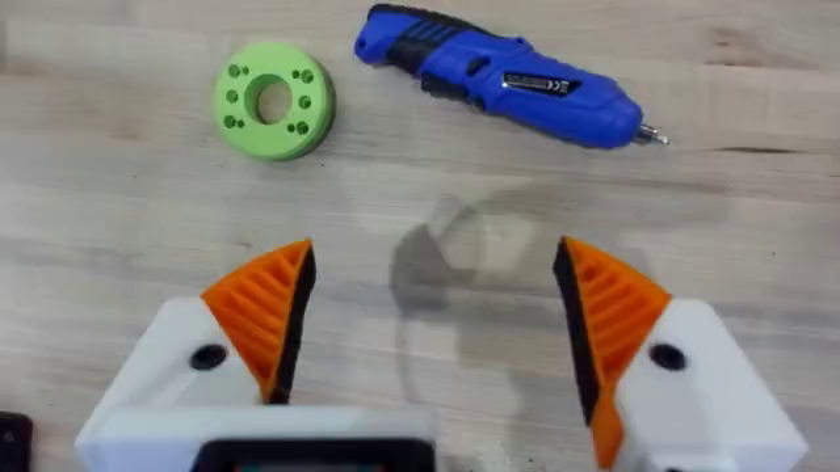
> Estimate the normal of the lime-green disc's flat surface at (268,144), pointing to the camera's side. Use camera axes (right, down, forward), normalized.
x=-0.14, y=0.04, z=-0.99
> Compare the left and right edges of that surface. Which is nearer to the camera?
Right
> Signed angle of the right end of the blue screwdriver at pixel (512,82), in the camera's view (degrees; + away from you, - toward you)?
-7
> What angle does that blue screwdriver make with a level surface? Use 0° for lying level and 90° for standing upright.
3 degrees
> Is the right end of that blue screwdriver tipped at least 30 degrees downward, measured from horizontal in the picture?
No
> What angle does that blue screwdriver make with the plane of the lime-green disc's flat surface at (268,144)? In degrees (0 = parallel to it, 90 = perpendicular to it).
3 degrees
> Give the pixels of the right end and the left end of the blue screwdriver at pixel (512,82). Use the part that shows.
(667,144) and (361,21)
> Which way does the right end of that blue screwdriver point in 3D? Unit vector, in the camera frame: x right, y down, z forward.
x=0.89, y=0.42, z=-0.16
